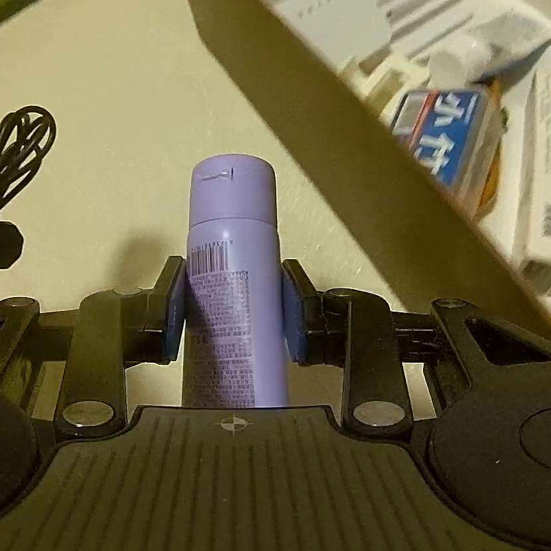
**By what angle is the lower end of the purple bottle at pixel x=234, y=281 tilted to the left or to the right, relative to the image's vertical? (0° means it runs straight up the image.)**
0 degrees

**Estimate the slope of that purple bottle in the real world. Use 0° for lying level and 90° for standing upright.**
6 degrees

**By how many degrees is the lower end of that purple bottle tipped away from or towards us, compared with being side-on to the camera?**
16 degrees towards

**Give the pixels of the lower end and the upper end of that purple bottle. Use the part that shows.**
x=234, y=407 and x=235, y=154

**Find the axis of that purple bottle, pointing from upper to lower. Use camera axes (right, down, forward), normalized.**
[0.03, 0.96, -0.27]

